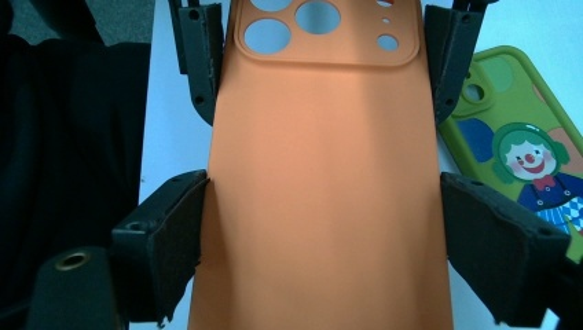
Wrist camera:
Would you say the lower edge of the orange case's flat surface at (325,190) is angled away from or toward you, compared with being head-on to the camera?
Toward.
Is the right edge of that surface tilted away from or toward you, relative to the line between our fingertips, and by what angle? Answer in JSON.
{"direction": "toward", "degrees": 1}
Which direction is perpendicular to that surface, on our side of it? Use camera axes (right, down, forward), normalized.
[0.00, -0.22, -0.97]
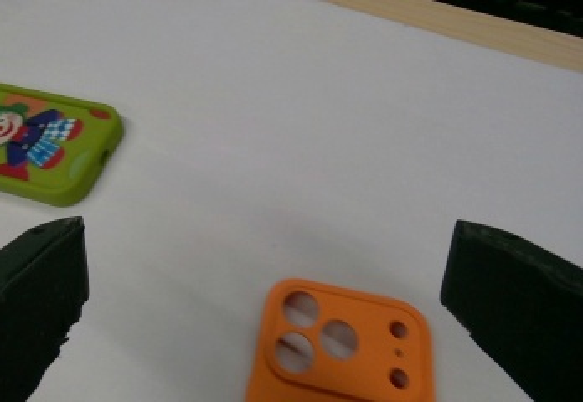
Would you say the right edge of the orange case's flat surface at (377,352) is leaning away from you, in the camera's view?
Yes.
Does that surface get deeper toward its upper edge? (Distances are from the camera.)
Yes.
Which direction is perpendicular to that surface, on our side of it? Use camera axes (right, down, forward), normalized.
[0.14, -0.55, -0.82]
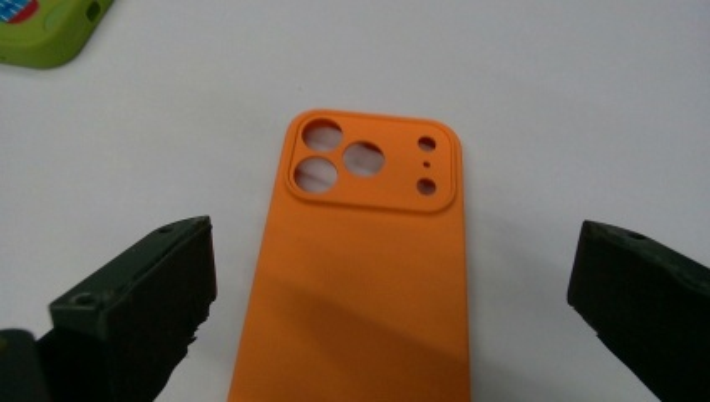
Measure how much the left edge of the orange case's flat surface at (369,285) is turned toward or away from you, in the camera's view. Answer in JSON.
{"direction": "toward", "degrees": 4}
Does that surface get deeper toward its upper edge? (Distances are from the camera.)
Yes.
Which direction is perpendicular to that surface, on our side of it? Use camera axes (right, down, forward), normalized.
[0.03, -0.42, -0.91]
